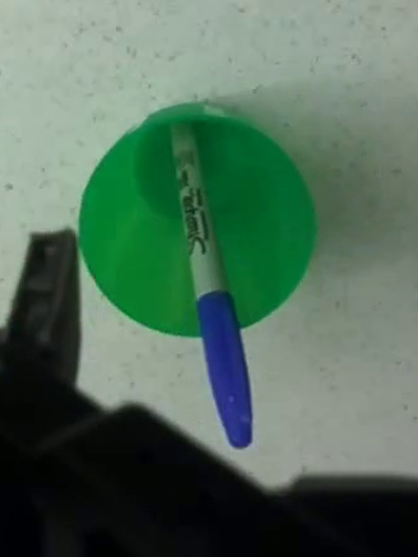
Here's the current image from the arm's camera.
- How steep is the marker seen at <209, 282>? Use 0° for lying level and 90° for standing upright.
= 53°
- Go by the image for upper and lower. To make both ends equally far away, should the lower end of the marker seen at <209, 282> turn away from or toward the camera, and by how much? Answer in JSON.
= {"turn": "away", "degrees": 32}
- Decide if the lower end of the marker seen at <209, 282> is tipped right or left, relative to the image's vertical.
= right
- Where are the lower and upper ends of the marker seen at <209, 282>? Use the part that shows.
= <242, 447> and <179, 124>
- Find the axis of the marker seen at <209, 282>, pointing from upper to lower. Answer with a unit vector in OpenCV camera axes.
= (0.16, 0.84, -0.52)
